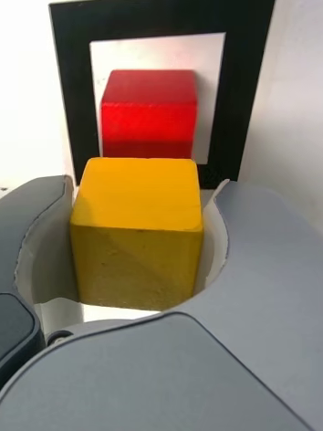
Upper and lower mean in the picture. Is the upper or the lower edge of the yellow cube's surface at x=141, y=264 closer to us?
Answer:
upper
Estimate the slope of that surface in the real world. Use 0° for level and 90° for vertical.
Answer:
6°
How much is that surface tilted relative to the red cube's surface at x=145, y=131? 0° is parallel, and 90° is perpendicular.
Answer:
3°
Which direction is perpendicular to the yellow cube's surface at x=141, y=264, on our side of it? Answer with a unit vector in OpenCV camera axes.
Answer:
[-0.04, 0.58, -0.81]
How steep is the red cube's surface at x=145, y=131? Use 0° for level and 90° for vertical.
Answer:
3°
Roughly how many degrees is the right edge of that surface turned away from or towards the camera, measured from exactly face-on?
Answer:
4° towards
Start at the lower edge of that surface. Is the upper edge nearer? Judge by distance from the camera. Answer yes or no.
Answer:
yes
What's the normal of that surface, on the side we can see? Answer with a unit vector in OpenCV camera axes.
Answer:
[-0.04, 0.62, -0.78]
